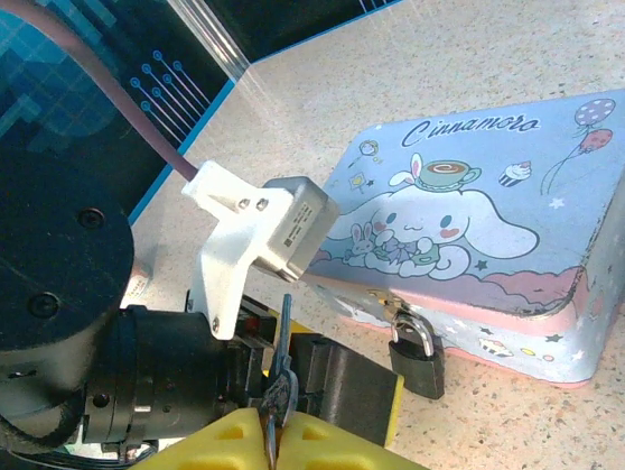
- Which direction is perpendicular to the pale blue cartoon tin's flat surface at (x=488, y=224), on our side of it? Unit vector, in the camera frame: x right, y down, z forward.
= x=-0.55, y=-0.60, z=-0.58
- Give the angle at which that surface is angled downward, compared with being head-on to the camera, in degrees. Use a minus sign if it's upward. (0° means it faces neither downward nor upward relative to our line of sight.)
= -40
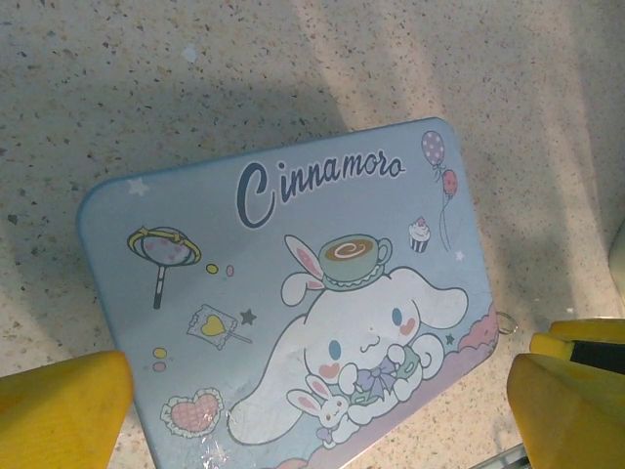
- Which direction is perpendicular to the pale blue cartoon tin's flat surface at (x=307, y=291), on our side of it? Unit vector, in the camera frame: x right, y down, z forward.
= x=0.51, y=-0.03, z=-0.86
